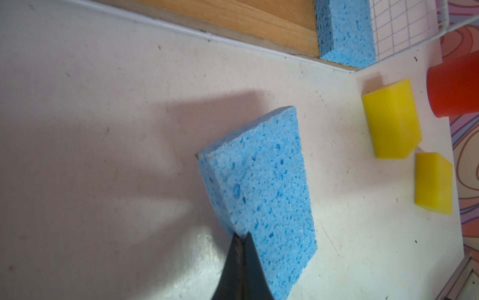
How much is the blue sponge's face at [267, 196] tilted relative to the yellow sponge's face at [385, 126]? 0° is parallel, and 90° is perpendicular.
85 degrees.
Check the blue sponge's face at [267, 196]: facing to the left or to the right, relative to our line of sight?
Right.
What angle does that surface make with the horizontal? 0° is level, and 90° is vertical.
13 degrees.
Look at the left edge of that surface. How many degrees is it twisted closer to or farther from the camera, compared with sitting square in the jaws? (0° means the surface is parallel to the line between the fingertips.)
Closer by 39 degrees.
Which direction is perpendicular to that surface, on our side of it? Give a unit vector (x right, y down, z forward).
(0.63, 0.06, -0.77)
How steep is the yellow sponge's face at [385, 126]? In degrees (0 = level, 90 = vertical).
86 degrees.
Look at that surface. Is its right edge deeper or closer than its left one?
Closer.
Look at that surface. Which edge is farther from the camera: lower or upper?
Lower.
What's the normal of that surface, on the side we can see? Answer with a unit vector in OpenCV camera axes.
(-0.80, 0.31, -0.51)
